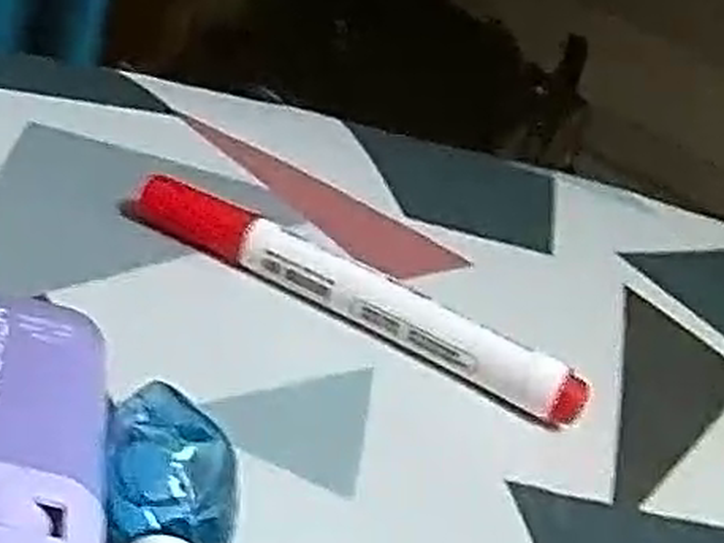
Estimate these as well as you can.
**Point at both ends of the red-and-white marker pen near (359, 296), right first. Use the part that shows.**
(583, 413) and (130, 187)

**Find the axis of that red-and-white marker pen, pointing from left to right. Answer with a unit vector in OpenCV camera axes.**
(0.87, 0.41, -0.26)

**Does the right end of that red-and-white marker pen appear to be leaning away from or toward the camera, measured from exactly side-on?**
Toward the camera

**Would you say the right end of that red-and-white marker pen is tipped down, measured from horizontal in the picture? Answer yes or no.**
Yes

